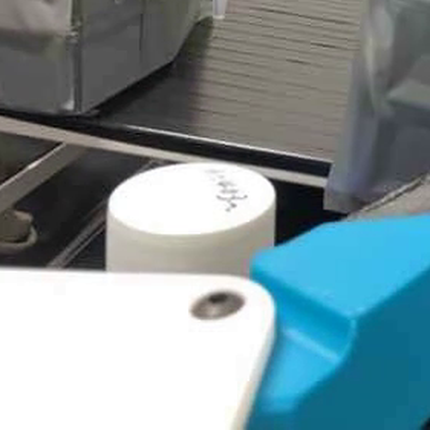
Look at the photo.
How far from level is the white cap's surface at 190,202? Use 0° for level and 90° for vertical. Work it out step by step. Normal (right, down, forward): x=-0.06, y=-0.81, z=-0.59
Up: x=-0.55, y=0.46, z=-0.70
Result: 86°
